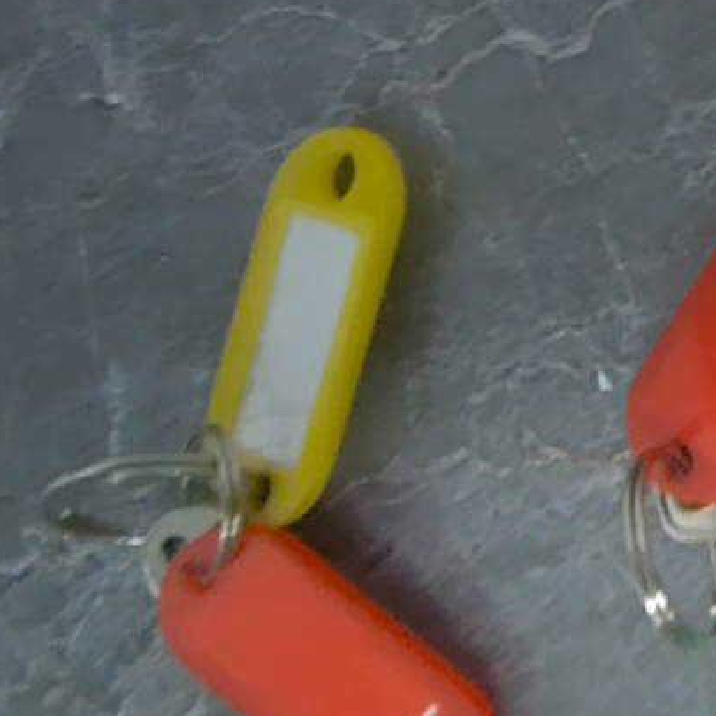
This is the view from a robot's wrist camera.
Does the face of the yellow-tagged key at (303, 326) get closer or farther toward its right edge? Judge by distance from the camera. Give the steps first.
Normal (right, down, forward): x=-0.75, y=0.07, z=-0.66
Result: closer

